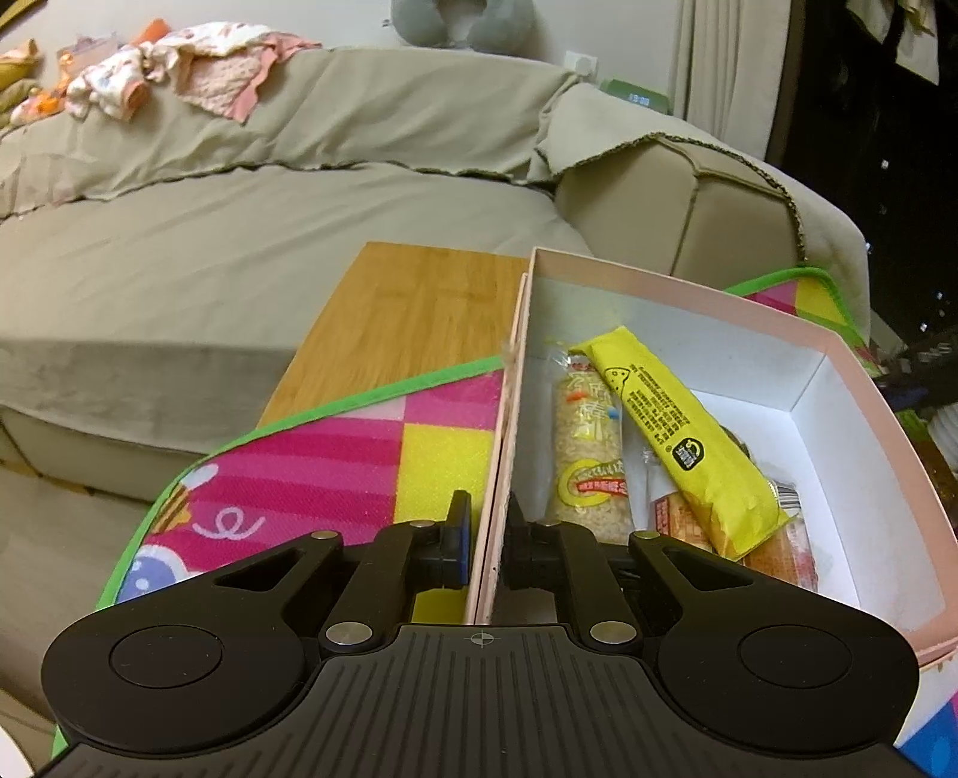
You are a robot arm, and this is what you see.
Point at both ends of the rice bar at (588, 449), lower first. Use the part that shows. (597, 547) and (575, 350)
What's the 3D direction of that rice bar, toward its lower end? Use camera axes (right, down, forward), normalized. (-0.07, 0.67, -0.73)
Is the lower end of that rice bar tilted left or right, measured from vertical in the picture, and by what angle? 7 degrees right
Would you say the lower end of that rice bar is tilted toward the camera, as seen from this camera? yes
